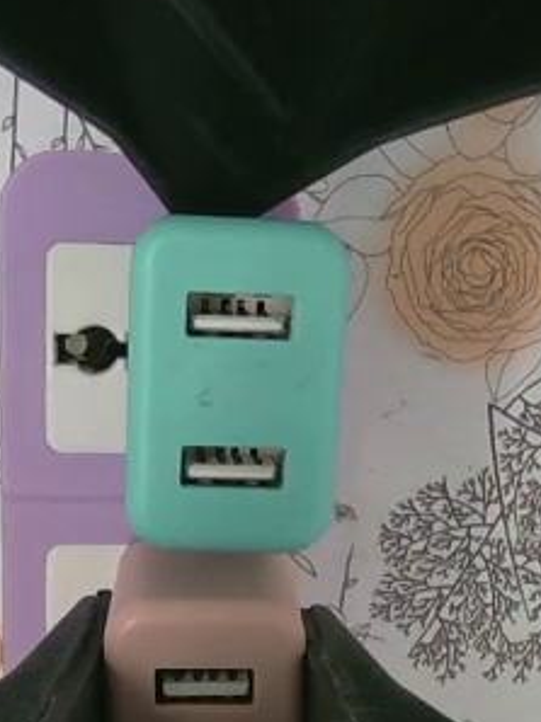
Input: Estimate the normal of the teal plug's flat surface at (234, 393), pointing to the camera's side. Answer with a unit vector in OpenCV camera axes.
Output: (0.13, 0.08, -0.99)
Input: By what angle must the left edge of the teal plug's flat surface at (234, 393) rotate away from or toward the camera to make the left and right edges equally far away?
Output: Turn it away from the camera by 5 degrees
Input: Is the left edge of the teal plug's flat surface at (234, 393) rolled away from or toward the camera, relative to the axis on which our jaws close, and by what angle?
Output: Toward by 5 degrees
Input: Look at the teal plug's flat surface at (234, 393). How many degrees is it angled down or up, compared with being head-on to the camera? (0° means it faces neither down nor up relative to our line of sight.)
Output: Down by 7 degrees
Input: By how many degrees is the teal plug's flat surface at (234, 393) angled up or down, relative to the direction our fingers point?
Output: Up by 37 degrees
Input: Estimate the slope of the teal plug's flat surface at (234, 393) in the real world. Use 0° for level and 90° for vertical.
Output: 4 degrees
